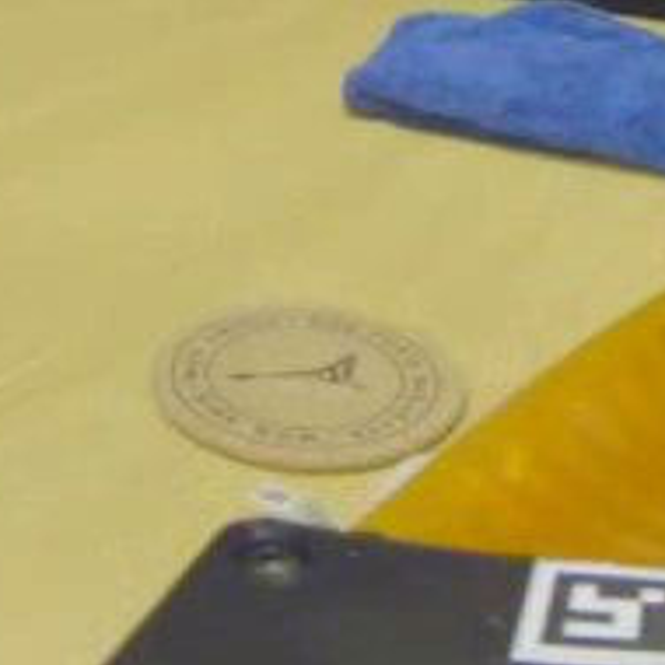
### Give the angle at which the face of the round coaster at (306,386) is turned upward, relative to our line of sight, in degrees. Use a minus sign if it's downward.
54

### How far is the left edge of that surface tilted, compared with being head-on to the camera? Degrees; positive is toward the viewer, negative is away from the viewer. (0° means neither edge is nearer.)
-4

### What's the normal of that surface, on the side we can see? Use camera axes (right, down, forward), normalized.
(-0.02, -0.84, -0.54)

